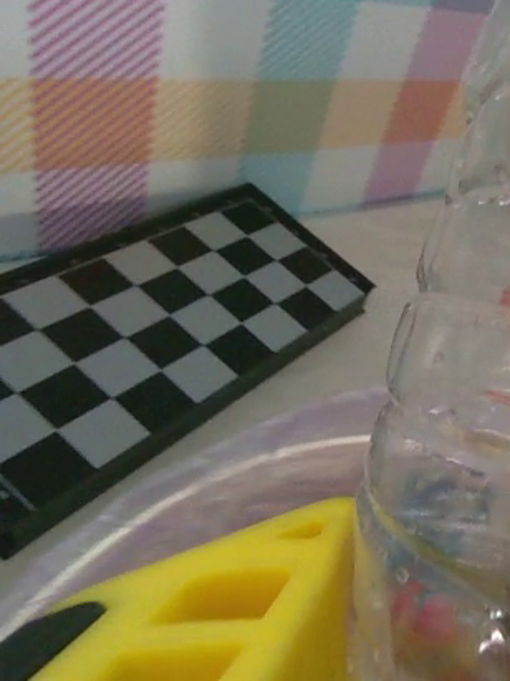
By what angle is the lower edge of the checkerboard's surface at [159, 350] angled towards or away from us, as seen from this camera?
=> 37 deg towards
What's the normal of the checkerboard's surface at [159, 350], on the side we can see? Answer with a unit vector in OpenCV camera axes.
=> [0.16, -0.61, -0.77]
